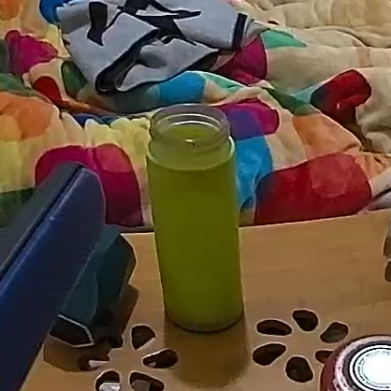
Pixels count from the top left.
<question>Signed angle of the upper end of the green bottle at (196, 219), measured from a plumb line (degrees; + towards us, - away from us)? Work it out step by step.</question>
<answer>Ends: upper (188, 105); lower (208, 331)
Axis, lower to upper (right, down, forward): x=-0.05, y=-0.83, z=-0.55
Up: x=-0.03, y=-0.79, z=-0.61
Result: -4</answer>
